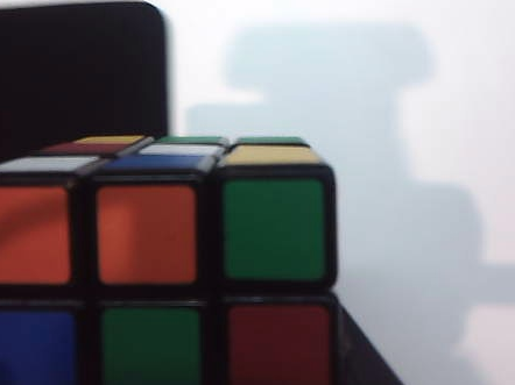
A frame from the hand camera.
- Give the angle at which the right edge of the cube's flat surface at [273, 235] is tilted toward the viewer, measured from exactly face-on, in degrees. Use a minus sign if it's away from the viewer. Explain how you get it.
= Normal (right, down, forward): [0.00, 0.18, -0.98]
Result: -1
